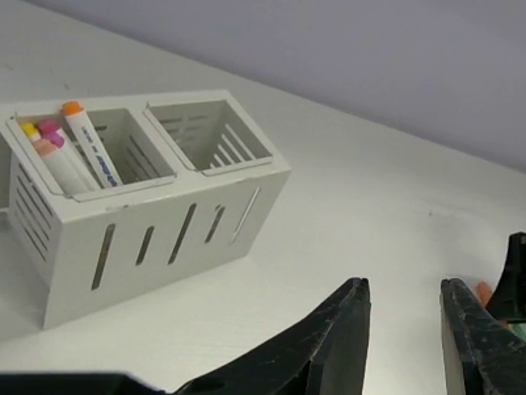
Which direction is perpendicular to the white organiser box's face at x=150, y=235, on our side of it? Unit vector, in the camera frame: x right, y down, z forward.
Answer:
(0.57, 0.70, -0.44)
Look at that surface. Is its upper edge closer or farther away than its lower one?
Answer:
Closer.
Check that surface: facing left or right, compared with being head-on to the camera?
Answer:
Right.
